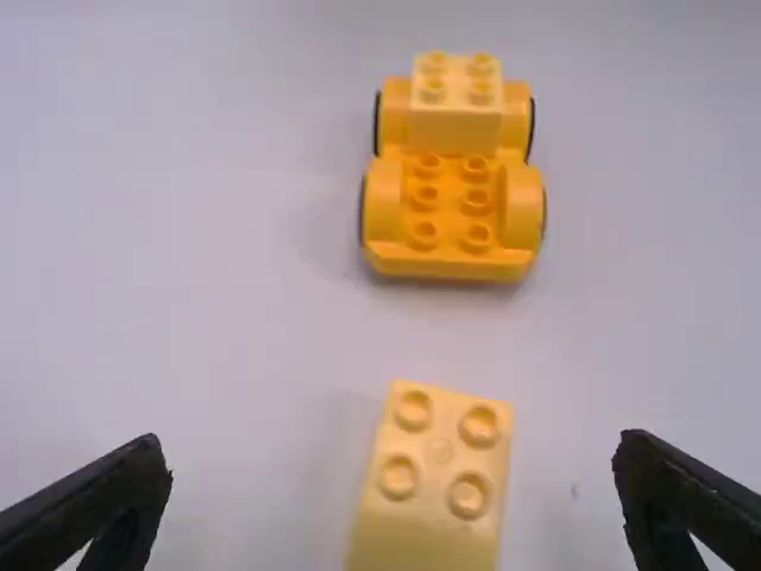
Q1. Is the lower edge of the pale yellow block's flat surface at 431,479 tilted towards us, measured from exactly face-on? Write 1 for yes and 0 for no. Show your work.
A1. Normal (right, down, forward): [-0.06, -0.54, -0.84]
Result: 1

